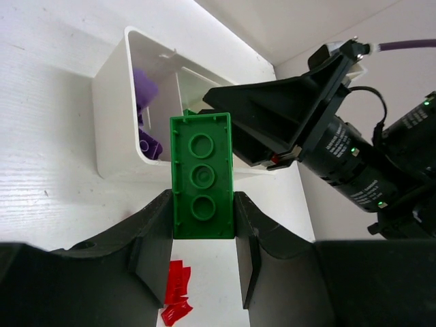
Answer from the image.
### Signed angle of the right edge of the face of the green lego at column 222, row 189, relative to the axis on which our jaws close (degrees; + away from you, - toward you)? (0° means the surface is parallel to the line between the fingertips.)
-5

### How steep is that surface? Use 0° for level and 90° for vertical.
59°

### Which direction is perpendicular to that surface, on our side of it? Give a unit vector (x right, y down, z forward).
x=-0.10, y=-0.11, z=-0.99

